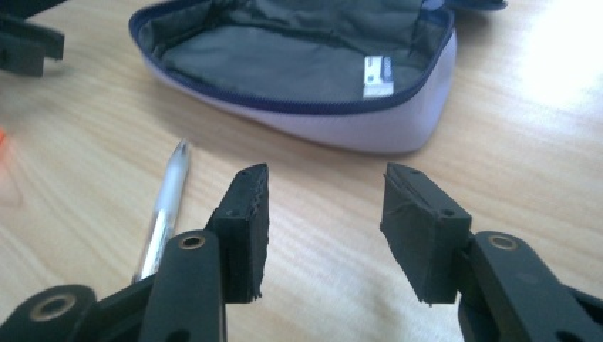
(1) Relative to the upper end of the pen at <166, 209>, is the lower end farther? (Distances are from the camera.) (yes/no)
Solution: no
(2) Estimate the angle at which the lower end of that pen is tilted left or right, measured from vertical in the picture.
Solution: left by 16 degrees
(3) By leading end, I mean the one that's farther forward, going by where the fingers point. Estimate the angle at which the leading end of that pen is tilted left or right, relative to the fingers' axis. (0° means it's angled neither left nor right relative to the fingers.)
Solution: left by 1 degree
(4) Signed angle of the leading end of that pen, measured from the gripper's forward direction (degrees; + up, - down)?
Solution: 34
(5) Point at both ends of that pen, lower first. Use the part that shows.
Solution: <144, 284> and <185, 140>
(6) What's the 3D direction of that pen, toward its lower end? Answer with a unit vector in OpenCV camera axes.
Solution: [0.01, 0.79, -0.61]
